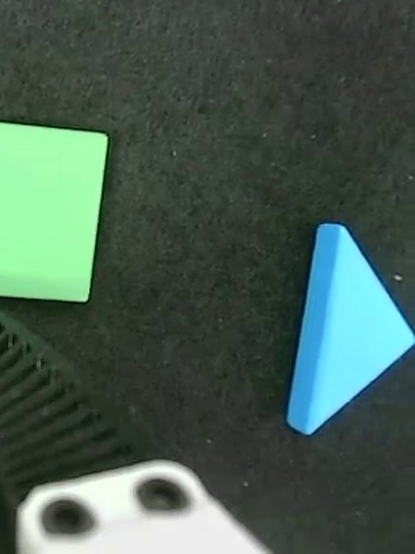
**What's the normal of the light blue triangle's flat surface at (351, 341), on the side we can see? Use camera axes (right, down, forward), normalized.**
[0.46, 0.17, -0.87]

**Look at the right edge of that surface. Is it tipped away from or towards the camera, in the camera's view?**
Away from the camera.

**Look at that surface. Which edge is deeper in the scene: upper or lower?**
The lower edge.

